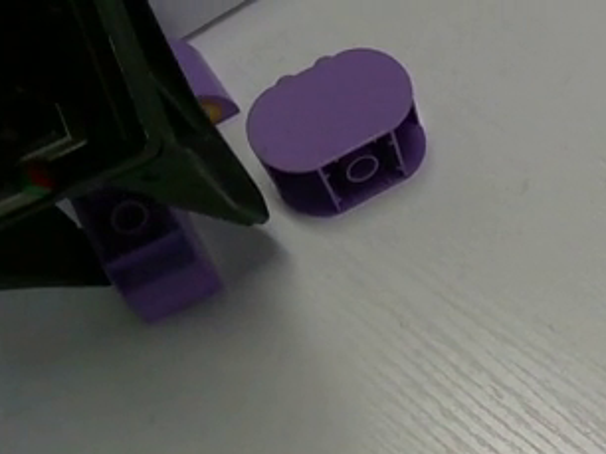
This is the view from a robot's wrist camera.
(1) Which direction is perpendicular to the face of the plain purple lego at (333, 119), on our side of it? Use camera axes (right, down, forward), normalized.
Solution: x=-0.28, y=-0.47, z=-0.84
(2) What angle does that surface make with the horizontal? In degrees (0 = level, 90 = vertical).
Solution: 1°
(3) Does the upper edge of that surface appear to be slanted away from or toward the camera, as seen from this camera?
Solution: away
